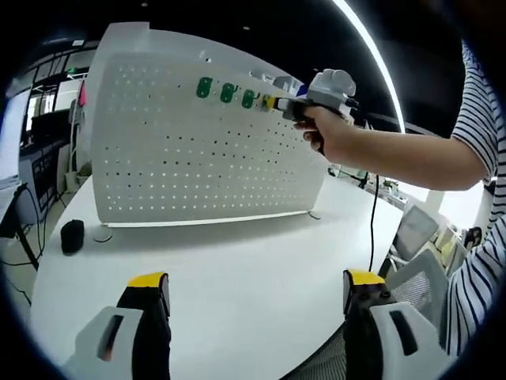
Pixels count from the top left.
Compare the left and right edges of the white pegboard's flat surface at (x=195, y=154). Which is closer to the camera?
The left edge
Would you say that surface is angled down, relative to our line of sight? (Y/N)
Y
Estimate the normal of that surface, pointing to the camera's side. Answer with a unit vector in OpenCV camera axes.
x=0.51, y=0.40, z=-0.76
